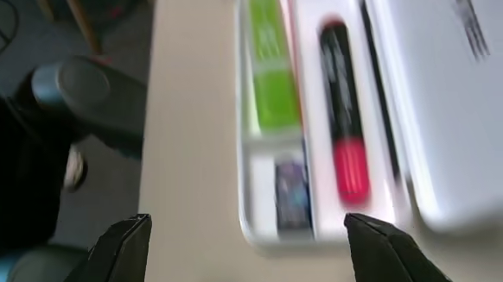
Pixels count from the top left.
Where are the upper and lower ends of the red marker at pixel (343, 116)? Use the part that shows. (330, 19) and (355, 204)
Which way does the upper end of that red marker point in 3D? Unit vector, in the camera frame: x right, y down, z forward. [-0.03, -0.87, 0.49]
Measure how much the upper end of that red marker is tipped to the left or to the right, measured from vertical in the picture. left by 8°
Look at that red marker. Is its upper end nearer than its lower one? no
